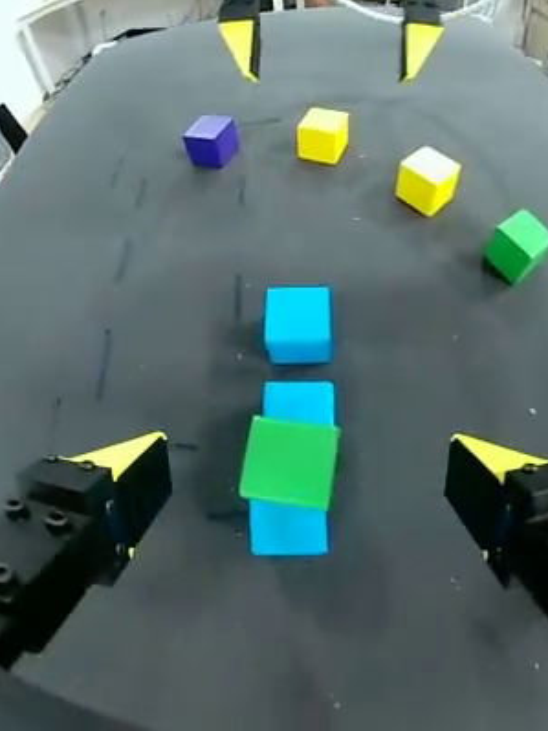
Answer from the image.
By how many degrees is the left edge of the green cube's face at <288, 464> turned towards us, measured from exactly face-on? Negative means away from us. -6
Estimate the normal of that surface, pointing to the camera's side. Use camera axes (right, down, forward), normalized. [-0.14, -0.34, -0.93]
